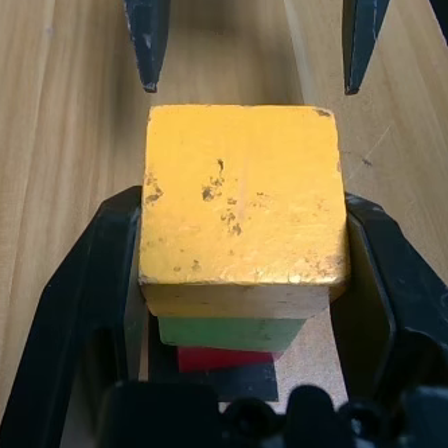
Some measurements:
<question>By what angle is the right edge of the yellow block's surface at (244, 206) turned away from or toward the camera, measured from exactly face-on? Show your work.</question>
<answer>Normal (right, down, forward): [0.02, -0.29, -0.96]
Result: 3° away from the camera</answer>
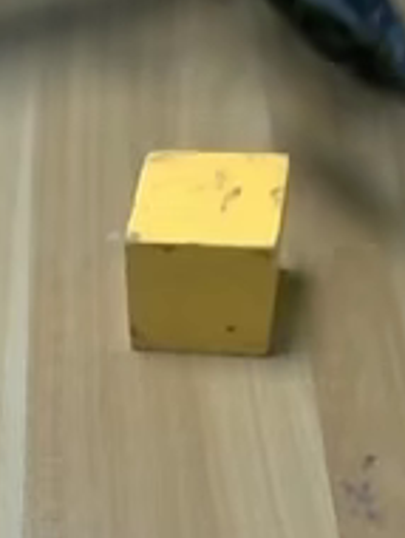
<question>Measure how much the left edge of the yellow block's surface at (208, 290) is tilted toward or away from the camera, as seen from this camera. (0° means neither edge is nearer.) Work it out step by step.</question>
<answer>Normal (right, down, forward): [-0.09, 0.61, -0.79]
Result: 6° away from the camera</answer>
